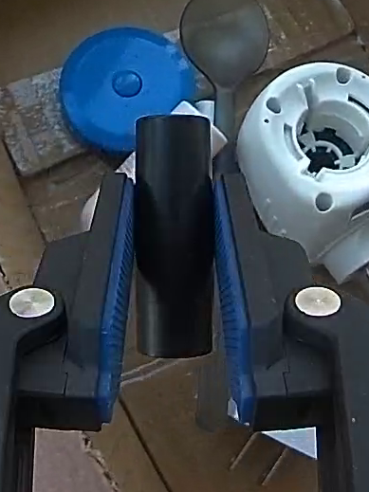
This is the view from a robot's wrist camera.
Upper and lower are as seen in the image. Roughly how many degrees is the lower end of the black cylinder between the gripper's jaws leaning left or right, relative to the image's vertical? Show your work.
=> Ends: lower [176, 358]; upper [170, 115]
Result: 1 deg right.
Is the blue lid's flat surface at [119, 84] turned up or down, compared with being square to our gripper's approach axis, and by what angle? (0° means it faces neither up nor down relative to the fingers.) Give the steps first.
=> Normal (right, down, forward): x=0.09, y=-0.14, z=-0.99
Fingers: x=-0.03, y=-0.58, z=0.81
Result: 43 deg up.
